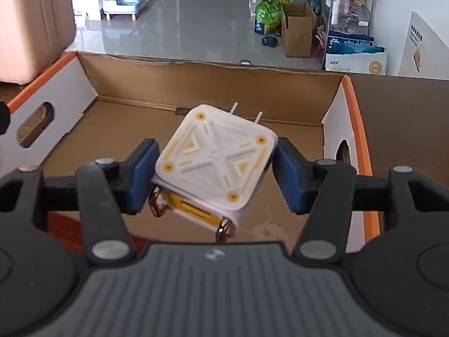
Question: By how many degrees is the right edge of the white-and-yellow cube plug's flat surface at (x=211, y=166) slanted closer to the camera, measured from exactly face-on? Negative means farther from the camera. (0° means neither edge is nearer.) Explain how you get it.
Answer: Normal (right, down, forward): x=0.02, y=-0.46, z=-0.89
Result: 0

